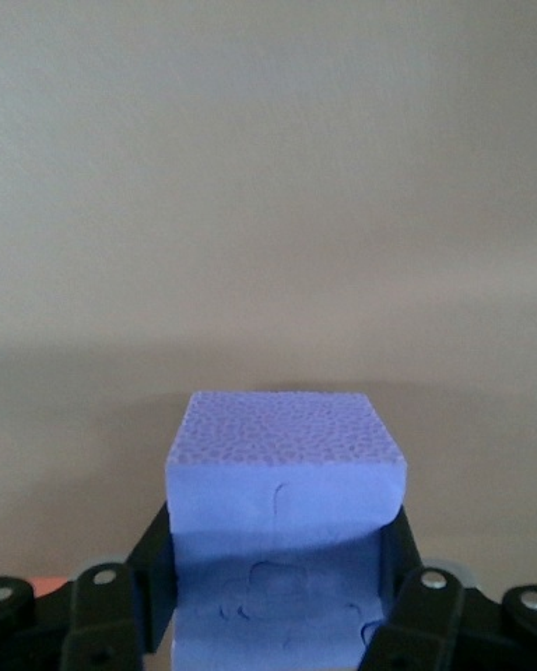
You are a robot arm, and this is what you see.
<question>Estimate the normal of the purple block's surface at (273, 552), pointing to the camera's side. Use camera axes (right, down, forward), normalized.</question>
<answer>x=0.04, y=0.21, z=-0.98</answer>
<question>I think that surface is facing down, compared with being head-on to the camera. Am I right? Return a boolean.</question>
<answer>true</answer>
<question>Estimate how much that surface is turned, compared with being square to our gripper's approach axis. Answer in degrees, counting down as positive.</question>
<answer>8</answer>
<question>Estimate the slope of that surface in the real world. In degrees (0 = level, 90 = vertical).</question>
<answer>4°</answer>
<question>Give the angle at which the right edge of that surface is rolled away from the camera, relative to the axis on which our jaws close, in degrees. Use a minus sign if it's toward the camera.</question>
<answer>7</answer>
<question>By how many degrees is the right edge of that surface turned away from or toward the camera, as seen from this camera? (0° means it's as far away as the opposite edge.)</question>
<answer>4° away</answer>
